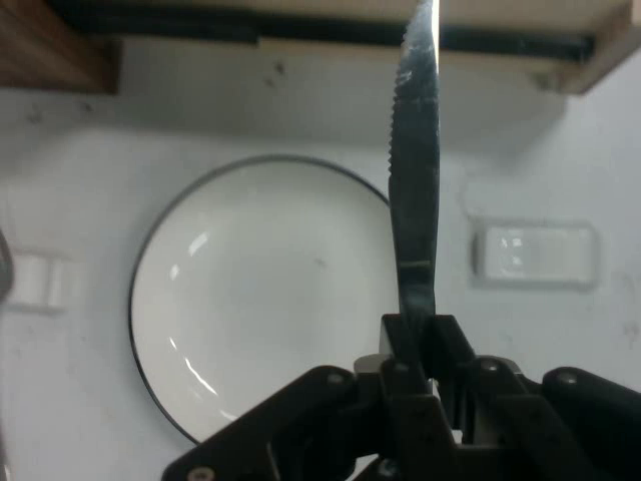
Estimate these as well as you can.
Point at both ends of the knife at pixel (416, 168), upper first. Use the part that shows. (420, 0) and (412, 324)
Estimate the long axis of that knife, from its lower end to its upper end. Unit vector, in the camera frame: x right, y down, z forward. x=0.00, y=-0.99, z=-0.14
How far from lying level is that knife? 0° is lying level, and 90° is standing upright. 14 degrees.
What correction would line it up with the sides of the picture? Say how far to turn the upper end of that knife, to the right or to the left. Turn it to the left by 1 degree.
